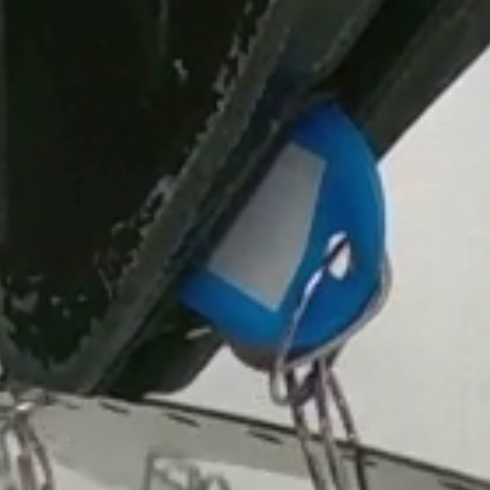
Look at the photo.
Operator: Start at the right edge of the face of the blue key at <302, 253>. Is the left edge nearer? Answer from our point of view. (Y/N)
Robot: N
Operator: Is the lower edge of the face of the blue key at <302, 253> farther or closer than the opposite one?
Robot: farther
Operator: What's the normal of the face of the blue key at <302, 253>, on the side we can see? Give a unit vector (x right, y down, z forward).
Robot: x=-0.52, y=0.12, z=-0.85
